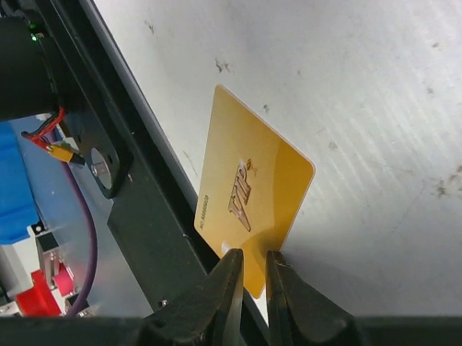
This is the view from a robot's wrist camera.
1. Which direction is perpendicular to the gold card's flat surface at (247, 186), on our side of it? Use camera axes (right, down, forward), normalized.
(-0.78, 0.30, -0.55)
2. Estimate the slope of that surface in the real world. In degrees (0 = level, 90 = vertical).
0 degrees
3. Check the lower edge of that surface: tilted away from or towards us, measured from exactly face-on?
Away from us
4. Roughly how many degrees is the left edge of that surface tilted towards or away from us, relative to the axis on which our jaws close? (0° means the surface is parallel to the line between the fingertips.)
47 degrees away from us
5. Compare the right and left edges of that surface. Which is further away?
The left edge
